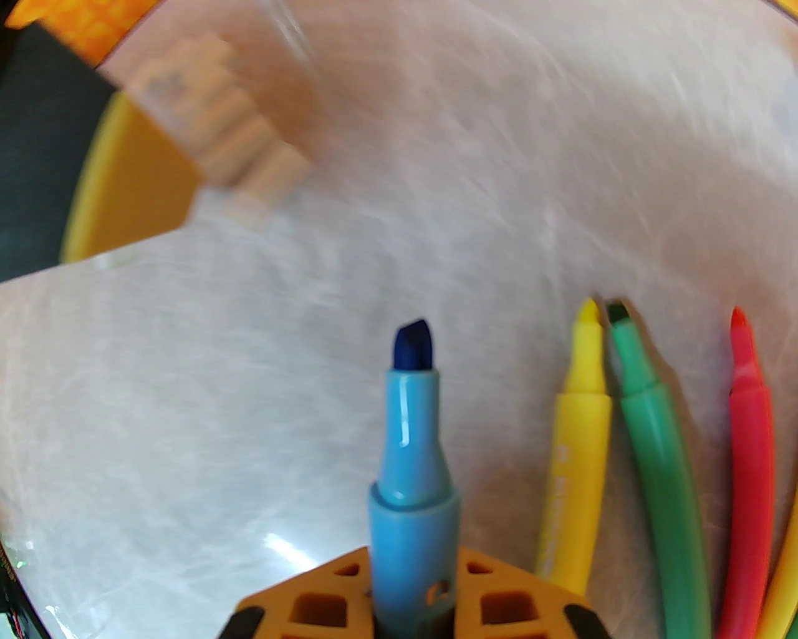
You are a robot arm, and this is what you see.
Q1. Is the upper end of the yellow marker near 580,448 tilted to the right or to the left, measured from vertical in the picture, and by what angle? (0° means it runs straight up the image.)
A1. Right by 6 degrees

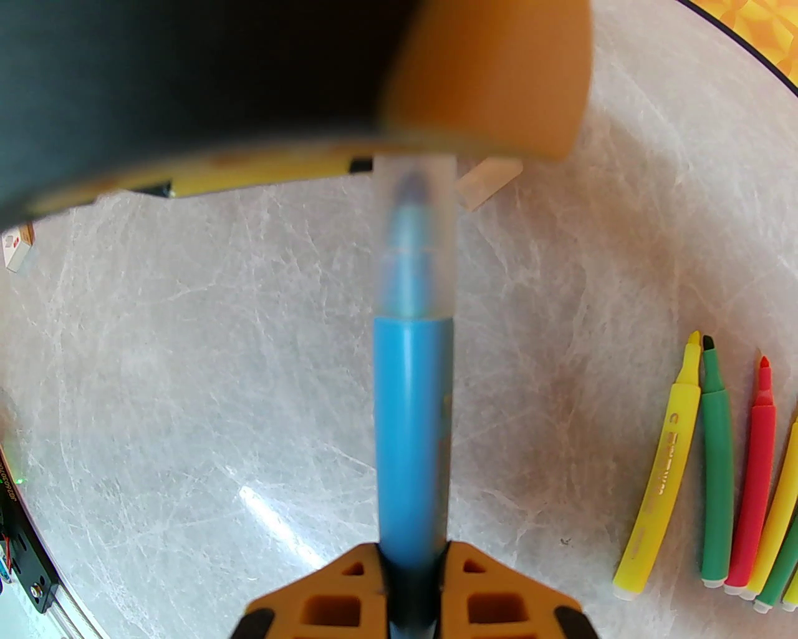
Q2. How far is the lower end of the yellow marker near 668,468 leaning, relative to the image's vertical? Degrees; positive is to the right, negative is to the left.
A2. -15

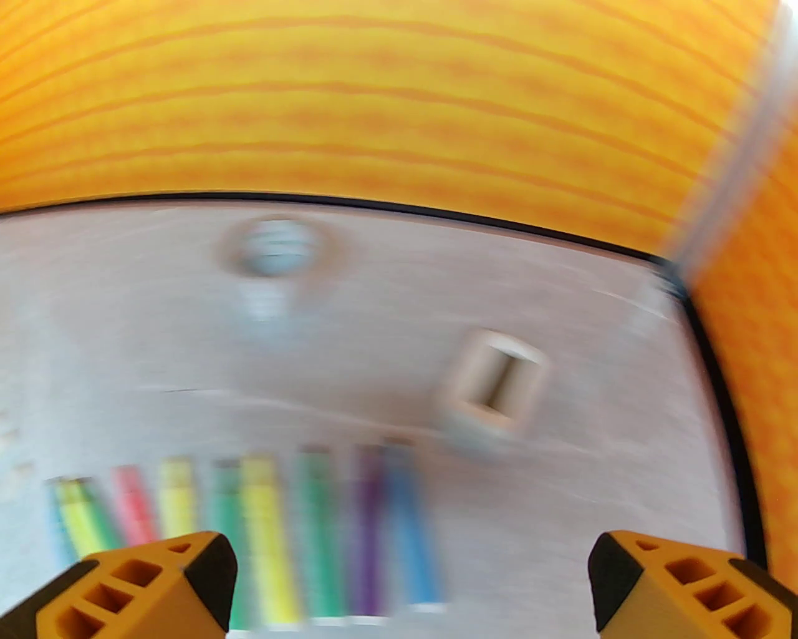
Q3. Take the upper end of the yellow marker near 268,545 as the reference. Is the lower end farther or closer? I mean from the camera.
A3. Closer

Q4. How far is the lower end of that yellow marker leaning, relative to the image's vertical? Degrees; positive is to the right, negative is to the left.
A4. 10

